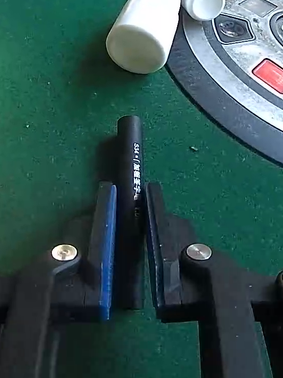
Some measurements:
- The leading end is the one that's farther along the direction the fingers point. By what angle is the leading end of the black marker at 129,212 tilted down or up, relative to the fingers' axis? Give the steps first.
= Ends: upper 129,115; lower 128,309
Axis, lower to upper (right, down, forward): (-0.01, -0.91, 0.42)
Fingers: (-0.05, -0.47, 0.88)
Result: 37° up
